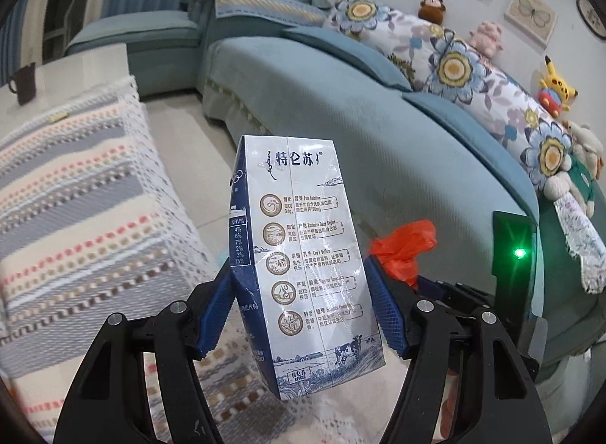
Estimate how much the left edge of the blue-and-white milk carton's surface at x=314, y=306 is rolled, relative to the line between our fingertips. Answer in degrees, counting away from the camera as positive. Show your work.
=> Normal (right, down, forward): [0.22, -0.35, -0.91]
Line between the fingertips: [1.00, 0.01, 0.01]
Result: -12
